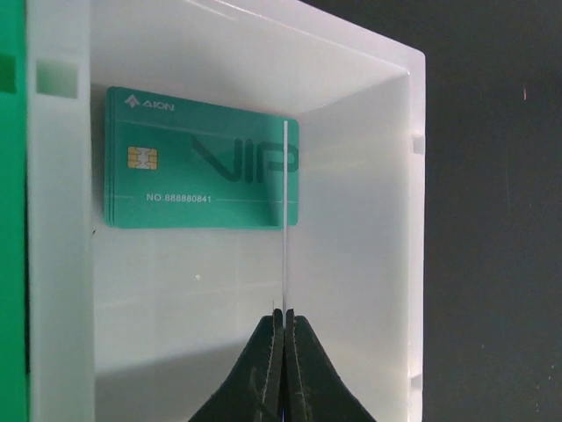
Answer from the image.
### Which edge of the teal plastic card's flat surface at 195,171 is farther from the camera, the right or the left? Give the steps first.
Normal (right, down, forward): x=0.56, y=0.04, z=-0.83
Result: Right

